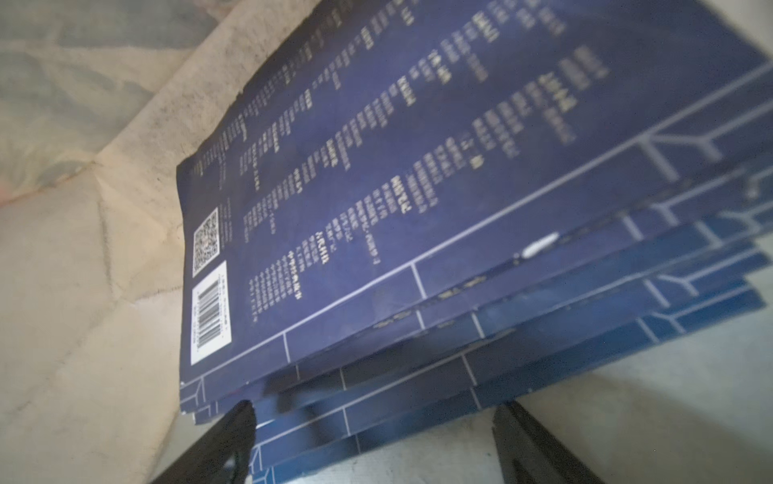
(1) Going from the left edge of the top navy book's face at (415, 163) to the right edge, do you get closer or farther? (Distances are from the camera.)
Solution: Closer
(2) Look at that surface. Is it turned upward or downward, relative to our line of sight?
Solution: Upward
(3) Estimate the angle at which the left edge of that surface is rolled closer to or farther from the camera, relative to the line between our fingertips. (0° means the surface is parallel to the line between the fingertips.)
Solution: Farther from the camera by 32 degrees
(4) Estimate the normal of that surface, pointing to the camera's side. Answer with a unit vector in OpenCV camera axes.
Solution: [-0.50, -0.28, -0.82]
